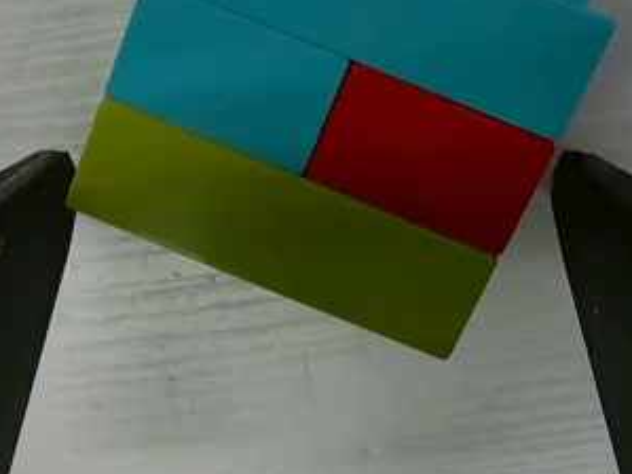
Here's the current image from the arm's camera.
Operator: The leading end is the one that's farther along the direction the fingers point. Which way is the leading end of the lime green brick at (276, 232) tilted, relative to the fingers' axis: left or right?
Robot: Left
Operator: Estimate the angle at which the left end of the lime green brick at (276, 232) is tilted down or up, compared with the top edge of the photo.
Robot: 23 deg up
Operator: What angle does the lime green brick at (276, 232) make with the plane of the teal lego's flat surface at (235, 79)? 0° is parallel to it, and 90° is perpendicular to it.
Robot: 1 deg
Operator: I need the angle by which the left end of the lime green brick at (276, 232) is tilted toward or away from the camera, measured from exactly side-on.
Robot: 3 deg toward
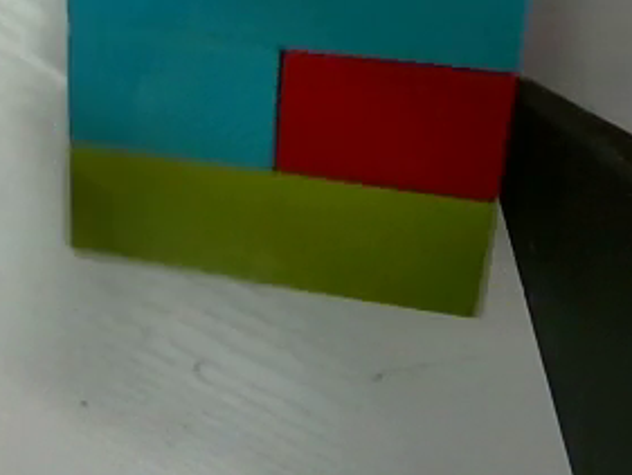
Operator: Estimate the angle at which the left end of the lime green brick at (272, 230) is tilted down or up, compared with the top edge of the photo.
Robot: 10 deg up
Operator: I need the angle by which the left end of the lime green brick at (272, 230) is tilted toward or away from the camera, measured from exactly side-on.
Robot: 5 deg away
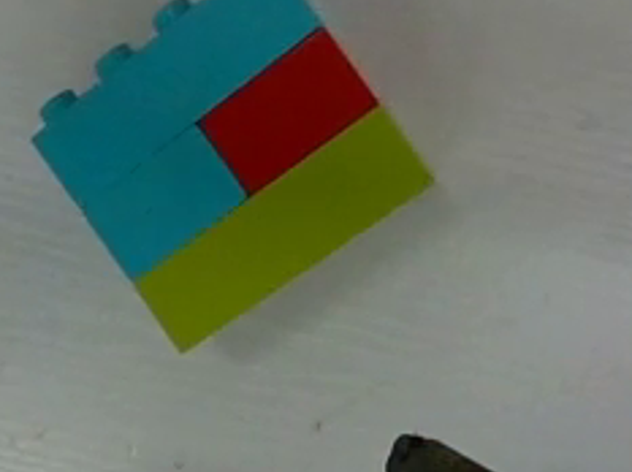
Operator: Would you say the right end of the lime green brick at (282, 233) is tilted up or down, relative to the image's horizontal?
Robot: Up
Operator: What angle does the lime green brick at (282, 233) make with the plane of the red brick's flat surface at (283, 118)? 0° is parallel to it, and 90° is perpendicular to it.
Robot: 0 deg
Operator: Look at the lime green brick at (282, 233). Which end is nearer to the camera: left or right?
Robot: Right
